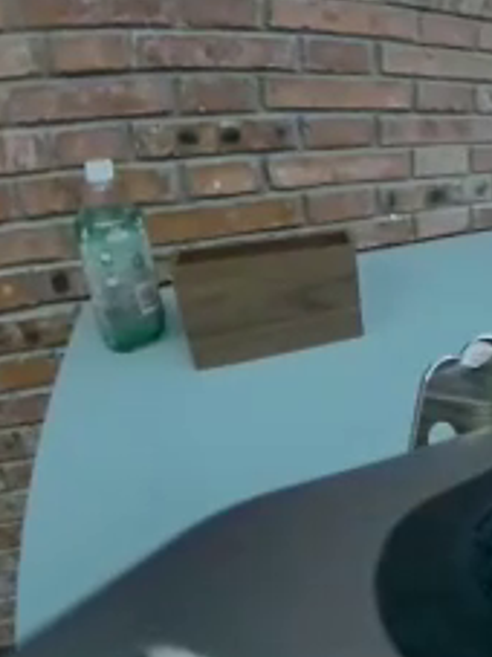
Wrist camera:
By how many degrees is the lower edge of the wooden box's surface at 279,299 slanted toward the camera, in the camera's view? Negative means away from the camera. -22
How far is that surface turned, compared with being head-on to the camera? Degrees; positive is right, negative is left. 5
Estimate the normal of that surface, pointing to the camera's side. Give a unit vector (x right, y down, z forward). [0.03, 0.42, -0.91]
